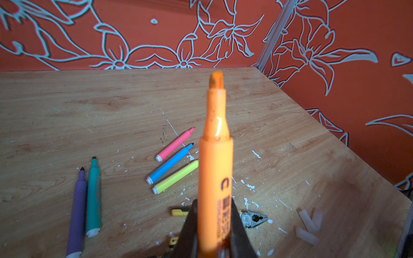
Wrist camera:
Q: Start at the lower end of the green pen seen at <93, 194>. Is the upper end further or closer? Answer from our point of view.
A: Further.
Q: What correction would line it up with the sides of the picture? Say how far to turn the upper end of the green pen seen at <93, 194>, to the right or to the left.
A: Turn it to the left by 1 degree.
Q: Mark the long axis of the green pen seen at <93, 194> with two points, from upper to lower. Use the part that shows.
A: <94, 156> and <93, 236>
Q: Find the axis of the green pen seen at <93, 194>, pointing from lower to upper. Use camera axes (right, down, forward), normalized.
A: [-0.42, -0.72, 0.55]
